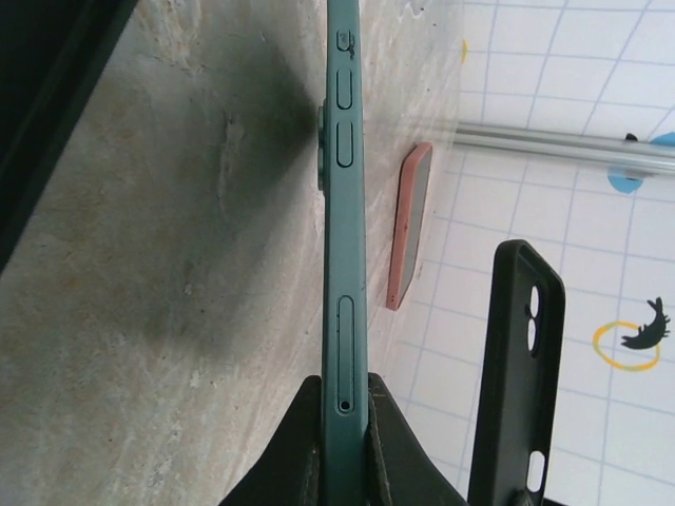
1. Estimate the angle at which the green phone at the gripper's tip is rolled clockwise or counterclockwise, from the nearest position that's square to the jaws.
0°
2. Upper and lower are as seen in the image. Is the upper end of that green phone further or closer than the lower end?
Further
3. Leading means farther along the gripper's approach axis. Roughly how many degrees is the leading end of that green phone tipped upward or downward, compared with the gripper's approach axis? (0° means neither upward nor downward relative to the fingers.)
46° upward
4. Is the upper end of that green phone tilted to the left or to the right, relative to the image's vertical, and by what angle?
0°
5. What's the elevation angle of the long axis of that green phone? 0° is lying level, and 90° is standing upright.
17°
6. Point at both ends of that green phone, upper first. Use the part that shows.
(342, 0) and (346, 505)
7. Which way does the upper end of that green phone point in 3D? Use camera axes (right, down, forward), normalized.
[0.00, -0.96, 0.28]
